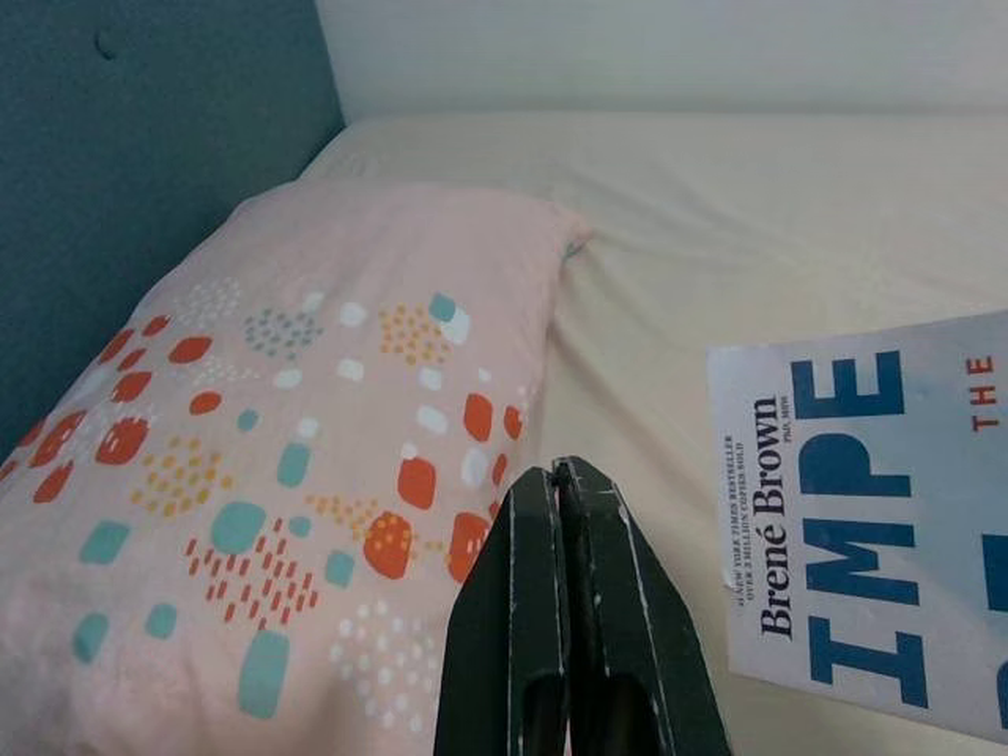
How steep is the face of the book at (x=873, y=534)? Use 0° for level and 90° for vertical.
56°
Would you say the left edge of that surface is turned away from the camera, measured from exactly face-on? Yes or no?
yes
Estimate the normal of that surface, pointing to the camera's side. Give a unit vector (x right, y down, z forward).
x=-0.72, y=-0.03, z=-0.69
